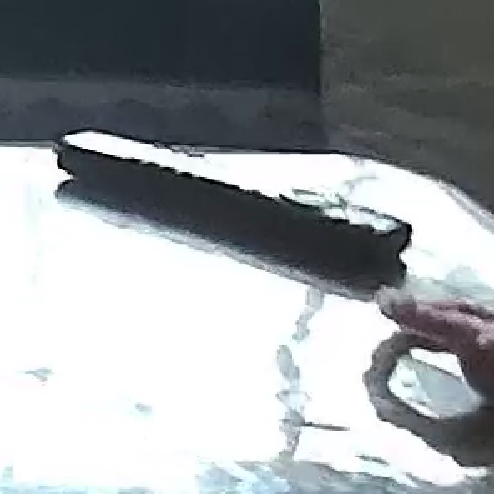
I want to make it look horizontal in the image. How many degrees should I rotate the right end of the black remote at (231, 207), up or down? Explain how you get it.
Ends: right (403, 271); left (55, 150)
Result: Turn it up by 19 deg
